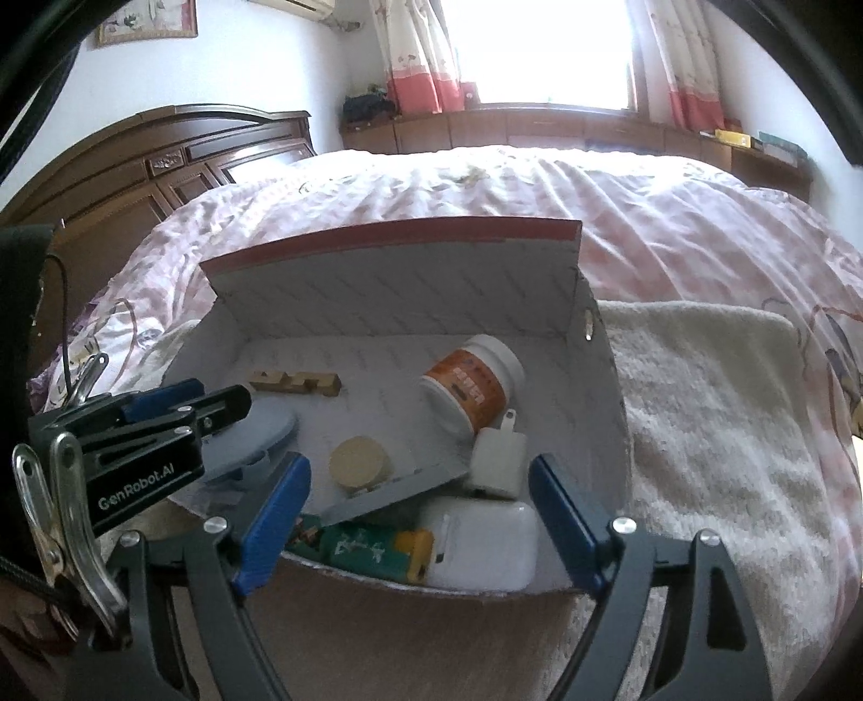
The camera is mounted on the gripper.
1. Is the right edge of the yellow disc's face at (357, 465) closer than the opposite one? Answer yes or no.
Yes.
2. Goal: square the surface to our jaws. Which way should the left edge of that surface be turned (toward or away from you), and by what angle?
Turn it 13° toward me.
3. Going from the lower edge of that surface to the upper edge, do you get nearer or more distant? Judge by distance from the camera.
More distant.
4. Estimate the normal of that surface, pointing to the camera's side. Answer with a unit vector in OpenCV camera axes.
x=-0.19, y=-0.66, z=-0.73
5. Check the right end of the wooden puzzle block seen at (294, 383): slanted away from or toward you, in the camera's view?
Toward.
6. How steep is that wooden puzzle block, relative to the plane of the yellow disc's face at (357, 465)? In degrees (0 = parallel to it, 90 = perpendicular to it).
0°.
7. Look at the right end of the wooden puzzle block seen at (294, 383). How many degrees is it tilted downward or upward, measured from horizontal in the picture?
3° down.
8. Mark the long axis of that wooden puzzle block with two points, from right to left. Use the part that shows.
(341, 385) and (248, 380)
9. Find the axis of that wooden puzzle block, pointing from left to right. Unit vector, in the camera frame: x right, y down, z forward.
x=0.97, y=0.01, z=-0.24
